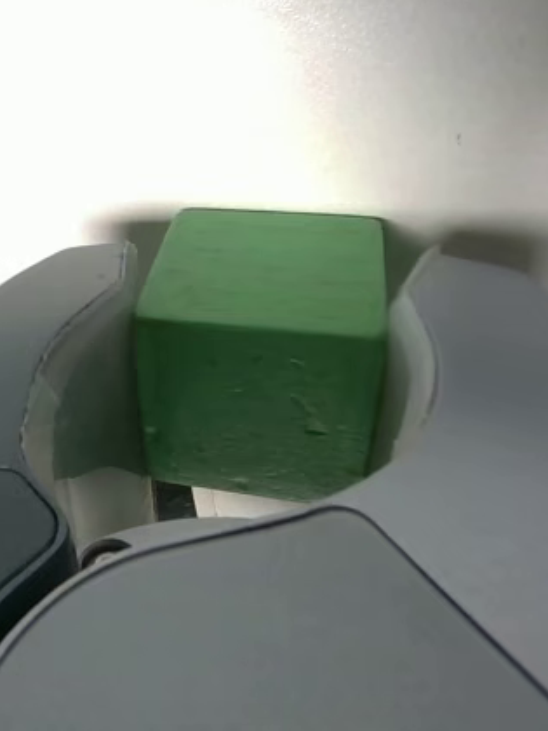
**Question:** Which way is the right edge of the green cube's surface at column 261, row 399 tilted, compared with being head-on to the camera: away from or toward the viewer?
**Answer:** Toward

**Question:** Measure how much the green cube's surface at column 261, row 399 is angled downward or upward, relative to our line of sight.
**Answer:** 38 degrees down

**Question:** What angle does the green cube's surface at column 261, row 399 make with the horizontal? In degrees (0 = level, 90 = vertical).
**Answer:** 5 degrees

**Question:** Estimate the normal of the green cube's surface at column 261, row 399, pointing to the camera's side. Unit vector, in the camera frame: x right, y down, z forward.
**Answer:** [-0.10, 0.57, -0.81]

